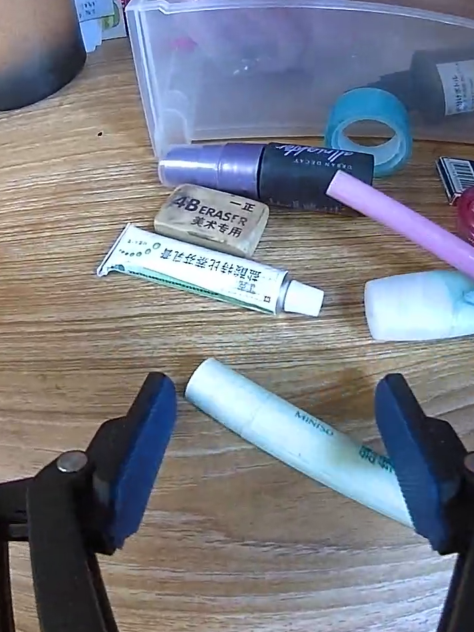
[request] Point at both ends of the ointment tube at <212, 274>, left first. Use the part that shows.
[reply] <104, 241> and <321, 307>
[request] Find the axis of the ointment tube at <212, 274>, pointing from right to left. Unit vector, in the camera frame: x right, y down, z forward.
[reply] [-0.92, -0.29, 0.26]
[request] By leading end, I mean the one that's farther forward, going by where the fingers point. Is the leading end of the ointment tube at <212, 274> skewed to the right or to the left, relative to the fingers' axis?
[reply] left
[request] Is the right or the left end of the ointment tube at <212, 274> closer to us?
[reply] right
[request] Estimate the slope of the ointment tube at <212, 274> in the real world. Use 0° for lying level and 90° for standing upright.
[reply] 3°
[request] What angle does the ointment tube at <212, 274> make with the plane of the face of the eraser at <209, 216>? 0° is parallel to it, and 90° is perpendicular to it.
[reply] 3°
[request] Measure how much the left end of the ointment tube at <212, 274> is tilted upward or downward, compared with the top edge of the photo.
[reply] up by 17°
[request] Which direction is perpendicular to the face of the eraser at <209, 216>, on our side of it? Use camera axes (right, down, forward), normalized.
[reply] [-0.05, -0.46, -0.89]
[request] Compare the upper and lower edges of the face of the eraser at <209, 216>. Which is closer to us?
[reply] lower
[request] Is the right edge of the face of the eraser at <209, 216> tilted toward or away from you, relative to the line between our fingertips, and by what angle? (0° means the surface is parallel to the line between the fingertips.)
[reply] away by 1°
